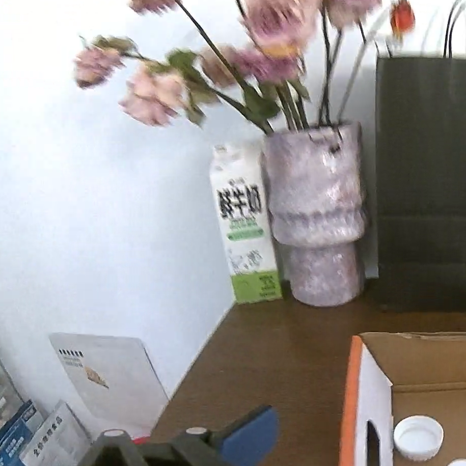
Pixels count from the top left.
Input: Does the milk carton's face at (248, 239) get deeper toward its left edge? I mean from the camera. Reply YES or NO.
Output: YES
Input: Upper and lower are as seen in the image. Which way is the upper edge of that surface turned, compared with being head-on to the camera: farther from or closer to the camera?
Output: Closer
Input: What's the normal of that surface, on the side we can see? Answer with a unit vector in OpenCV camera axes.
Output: [-0.21, 0.31, -0.93]
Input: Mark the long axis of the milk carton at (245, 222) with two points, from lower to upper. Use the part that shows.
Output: (264, 302) and (230, 142)
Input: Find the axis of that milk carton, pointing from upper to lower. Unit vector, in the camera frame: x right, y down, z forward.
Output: [0.24, 0.94, 0.24]
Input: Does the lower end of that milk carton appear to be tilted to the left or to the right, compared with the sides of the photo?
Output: Right
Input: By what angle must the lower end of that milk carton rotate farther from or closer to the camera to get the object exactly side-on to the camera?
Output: Turn it closer to the camera by 14°
